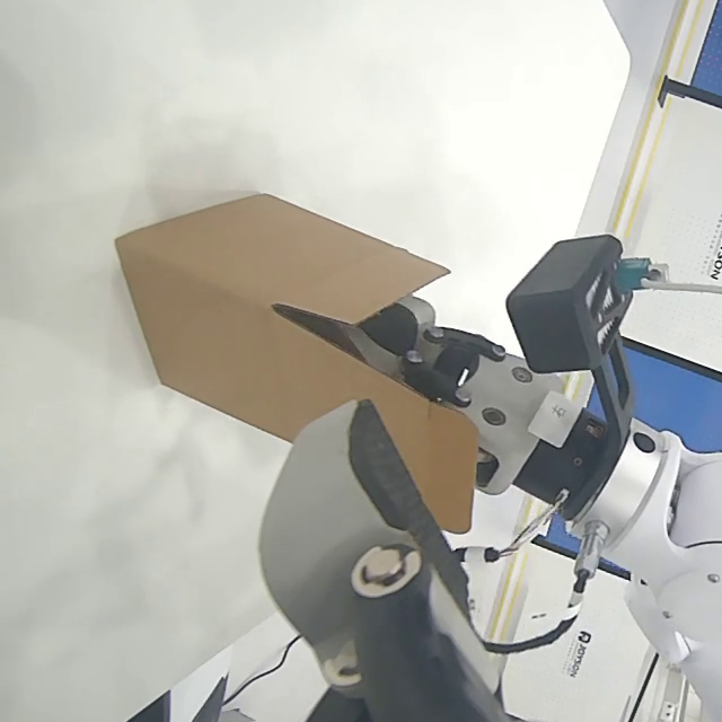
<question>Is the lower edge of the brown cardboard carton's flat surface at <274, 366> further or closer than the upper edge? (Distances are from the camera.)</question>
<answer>Further</answer>
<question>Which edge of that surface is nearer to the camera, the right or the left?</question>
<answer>The right edge</answer>
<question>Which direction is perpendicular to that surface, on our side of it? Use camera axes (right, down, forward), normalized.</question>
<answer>(-0.59, 0.51, -0.63)</answer>
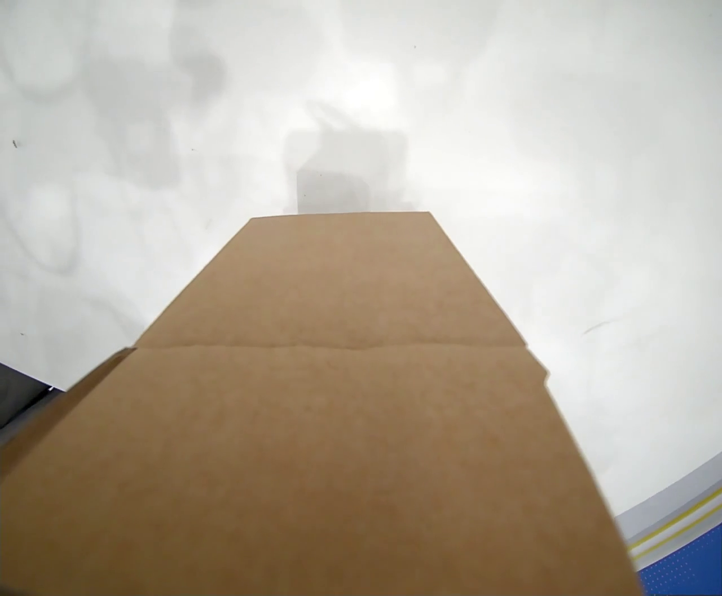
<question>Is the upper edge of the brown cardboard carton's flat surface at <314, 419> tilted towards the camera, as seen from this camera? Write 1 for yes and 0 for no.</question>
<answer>0</answer>
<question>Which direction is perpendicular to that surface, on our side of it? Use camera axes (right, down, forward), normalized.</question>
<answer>(0.01, -0.84, -0.55)</answer>
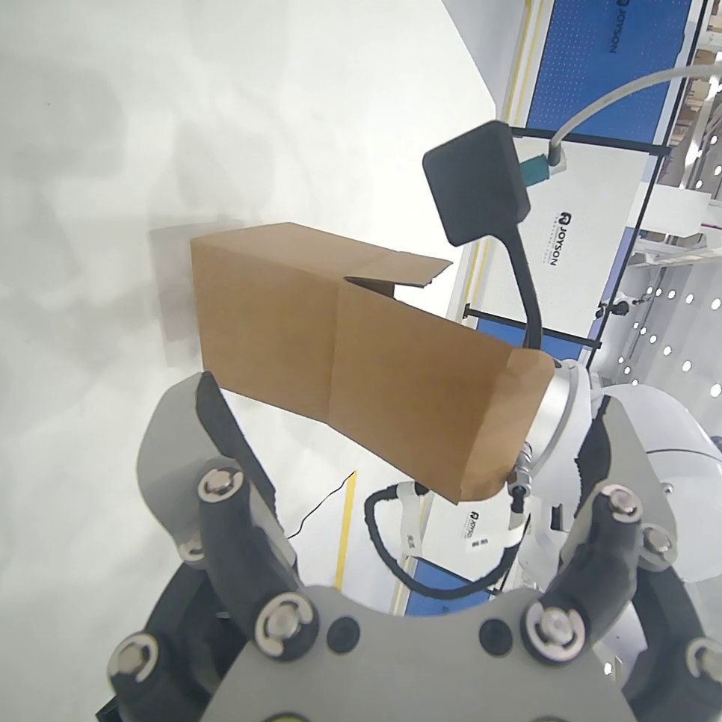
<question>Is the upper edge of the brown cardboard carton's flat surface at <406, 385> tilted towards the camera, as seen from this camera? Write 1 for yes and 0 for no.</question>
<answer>1</answer>
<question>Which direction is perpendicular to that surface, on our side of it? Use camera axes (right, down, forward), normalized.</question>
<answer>(-0.62, 0.27, -0.73)</answer>
